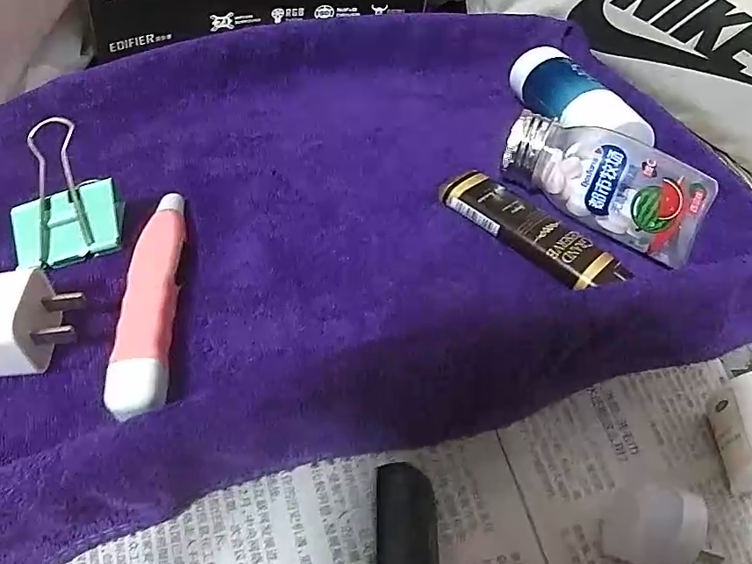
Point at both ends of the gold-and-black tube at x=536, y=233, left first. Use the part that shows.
x=446, y=179 and x=622, y=292
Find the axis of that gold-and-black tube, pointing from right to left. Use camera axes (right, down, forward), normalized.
[-0.74, -0.52, 0.43]
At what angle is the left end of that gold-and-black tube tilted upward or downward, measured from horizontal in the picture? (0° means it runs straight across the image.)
33 degrees upward.
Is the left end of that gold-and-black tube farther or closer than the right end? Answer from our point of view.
Farther.
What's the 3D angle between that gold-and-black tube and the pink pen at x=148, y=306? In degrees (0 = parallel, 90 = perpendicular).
41 degrees.
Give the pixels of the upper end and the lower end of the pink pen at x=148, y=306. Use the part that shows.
x=171, y=193 and x=134, y=421
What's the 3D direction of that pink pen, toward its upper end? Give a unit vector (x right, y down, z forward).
[-0.12, -0.73, 0.67]
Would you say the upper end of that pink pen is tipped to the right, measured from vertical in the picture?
Yes.
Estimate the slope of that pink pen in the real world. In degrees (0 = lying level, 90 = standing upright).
1 degree.
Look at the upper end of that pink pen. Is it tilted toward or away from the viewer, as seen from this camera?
Away from the viewer.
